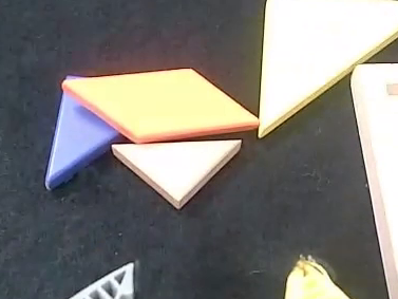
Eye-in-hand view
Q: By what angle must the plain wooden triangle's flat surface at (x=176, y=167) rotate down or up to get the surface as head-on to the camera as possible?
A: turn it 24° down
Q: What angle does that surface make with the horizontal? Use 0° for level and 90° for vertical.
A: 2°
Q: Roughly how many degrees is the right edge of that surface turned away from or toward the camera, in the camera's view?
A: 0°
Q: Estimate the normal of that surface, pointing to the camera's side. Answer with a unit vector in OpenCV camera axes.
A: (0.05, -0.45, -0.89)
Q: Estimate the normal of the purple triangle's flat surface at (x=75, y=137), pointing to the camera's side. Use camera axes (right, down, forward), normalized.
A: (0.03, -0.42, -0.91)
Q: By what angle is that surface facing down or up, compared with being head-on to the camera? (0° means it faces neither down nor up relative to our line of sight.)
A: 27° up
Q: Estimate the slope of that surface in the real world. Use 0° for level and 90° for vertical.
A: 4°
